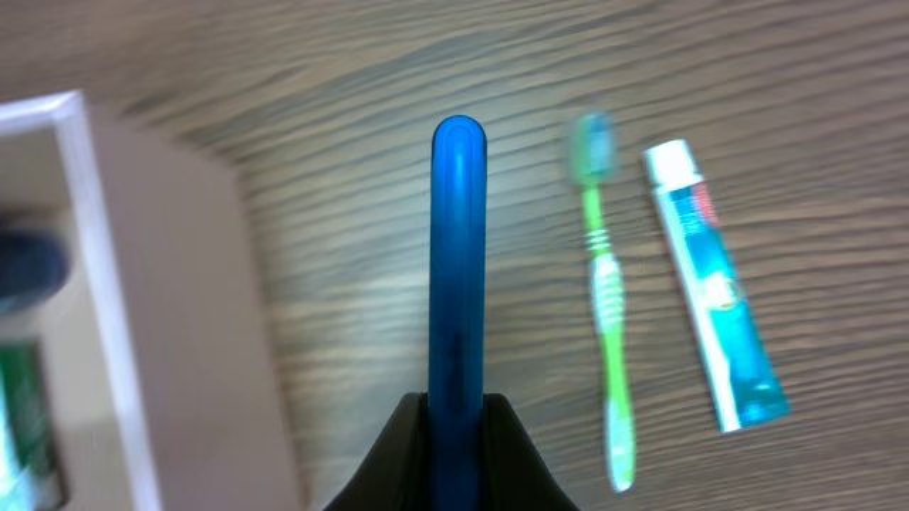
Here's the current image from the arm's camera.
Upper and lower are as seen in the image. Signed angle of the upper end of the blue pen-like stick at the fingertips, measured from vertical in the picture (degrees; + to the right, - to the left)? 1
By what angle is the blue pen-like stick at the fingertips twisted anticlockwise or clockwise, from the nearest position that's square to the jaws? 1° clockwise
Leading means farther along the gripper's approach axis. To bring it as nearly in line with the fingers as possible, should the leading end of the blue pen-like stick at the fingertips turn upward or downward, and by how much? Turn it 63° downward
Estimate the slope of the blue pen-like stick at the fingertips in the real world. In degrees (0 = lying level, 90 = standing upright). 0°
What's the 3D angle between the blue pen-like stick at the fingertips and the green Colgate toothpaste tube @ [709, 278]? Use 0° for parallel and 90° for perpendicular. 21°
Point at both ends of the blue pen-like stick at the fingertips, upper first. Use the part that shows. [460, 117] and [454, 510]
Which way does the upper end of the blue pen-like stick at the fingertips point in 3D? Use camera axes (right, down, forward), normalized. x=0.01, y=-1.00, z=0.03
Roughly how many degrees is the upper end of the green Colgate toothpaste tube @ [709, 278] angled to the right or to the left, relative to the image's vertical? 18° to the left
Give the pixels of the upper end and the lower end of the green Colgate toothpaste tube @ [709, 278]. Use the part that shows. [665, 143] and [758, 428]
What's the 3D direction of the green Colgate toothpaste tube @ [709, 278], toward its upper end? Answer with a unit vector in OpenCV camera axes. x=-0.33, y=-0.94, z=-0.04
